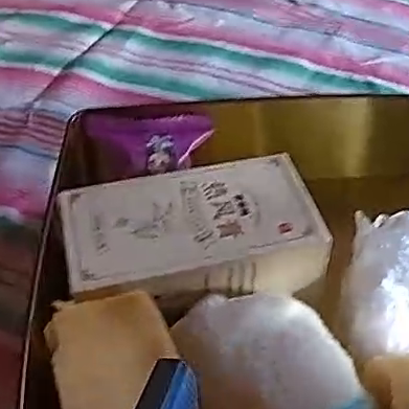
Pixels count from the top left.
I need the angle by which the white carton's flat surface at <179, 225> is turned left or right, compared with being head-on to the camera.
left by 2 degrees
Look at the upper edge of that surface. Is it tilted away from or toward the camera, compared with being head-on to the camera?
away from the camera
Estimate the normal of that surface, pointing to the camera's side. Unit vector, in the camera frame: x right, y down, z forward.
[0.00, -0.69, -0.72]
